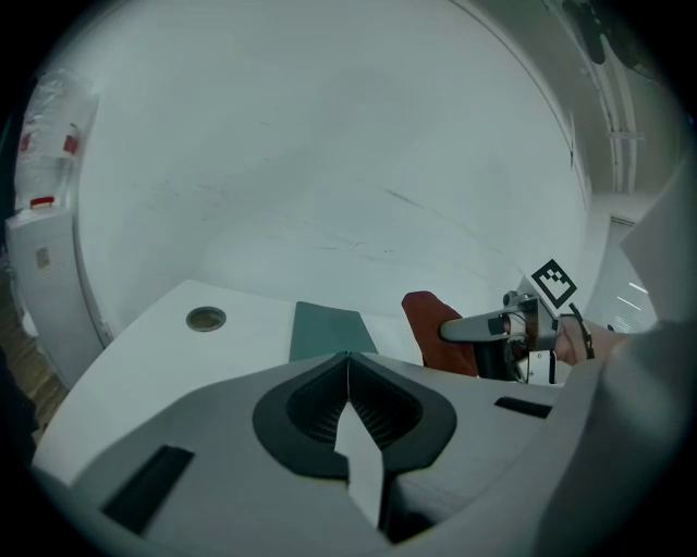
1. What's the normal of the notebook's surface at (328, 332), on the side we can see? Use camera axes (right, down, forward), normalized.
x=0.31, y=-0.90, z=-0.31
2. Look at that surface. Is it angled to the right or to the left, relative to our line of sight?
Right.
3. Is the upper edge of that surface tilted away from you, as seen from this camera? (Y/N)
Y
